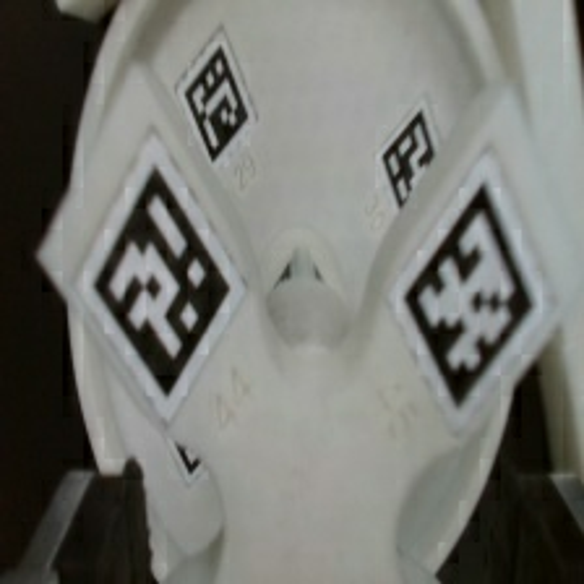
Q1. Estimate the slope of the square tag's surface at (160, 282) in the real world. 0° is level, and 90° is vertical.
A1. 1°

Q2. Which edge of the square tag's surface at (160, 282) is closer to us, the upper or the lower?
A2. upper

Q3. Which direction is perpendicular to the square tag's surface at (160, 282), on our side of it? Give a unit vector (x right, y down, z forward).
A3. [0.00, 0.27, -0.96]

